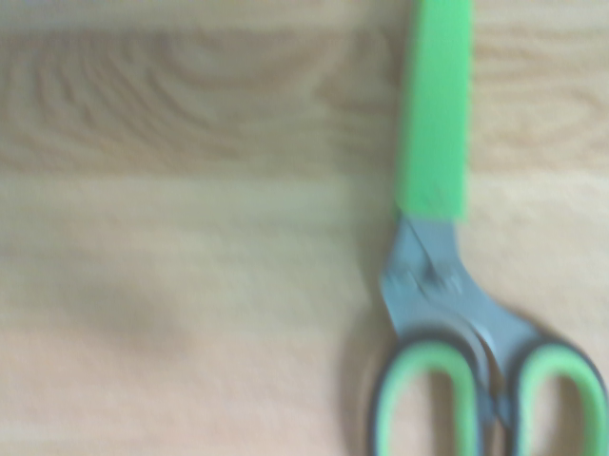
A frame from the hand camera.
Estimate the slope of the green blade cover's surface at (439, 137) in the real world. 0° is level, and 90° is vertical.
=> 6 degrees
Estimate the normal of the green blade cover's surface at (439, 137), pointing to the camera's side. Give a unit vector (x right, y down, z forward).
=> (-0.11, -0.06, -0.99)
